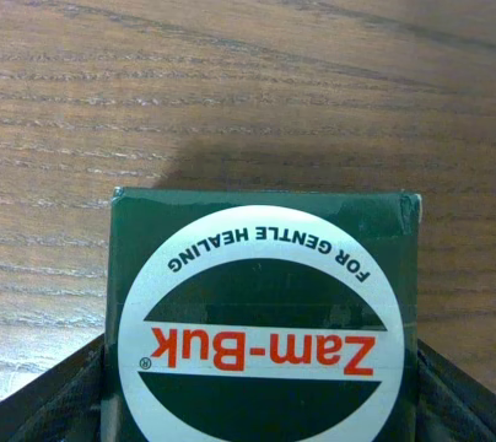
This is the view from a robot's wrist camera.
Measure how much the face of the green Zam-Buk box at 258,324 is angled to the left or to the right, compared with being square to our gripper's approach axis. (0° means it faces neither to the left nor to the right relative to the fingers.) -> 0 degrees
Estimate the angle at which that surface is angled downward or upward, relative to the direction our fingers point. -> 28 degrees upward
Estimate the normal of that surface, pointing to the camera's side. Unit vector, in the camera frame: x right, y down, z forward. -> x=-0.02, y=-0.06, z=-1.00
